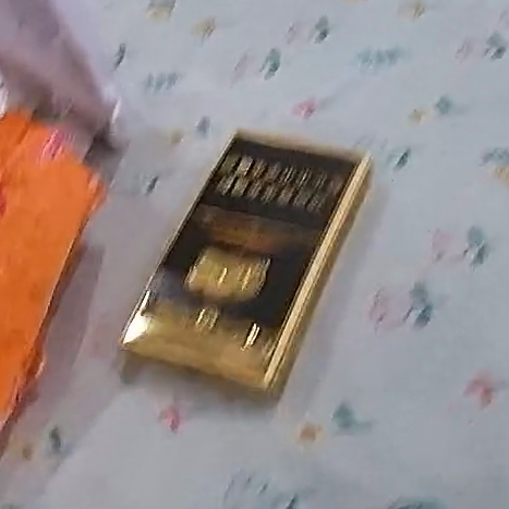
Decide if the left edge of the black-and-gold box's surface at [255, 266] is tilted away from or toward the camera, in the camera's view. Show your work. Normal (right, down, forward): [-0.19, -0.56, -0.81]
Result: Away
